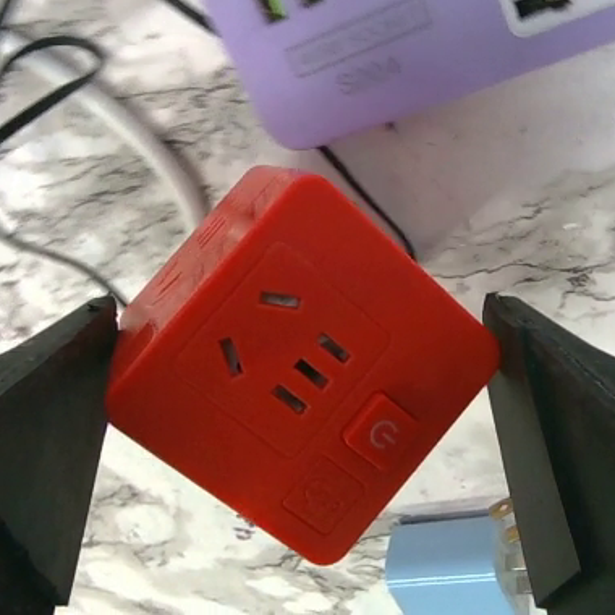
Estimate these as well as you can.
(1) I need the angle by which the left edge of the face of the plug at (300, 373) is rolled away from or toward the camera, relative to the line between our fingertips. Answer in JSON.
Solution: {"direction": "toward", "degrees": 11}
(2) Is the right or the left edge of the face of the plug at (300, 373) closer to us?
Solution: The left edge
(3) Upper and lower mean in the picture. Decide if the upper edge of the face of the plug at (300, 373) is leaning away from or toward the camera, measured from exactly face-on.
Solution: Toward
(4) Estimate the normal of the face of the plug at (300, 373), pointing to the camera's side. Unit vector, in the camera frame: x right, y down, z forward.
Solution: x=0.14, y=0.25, z=-0.96
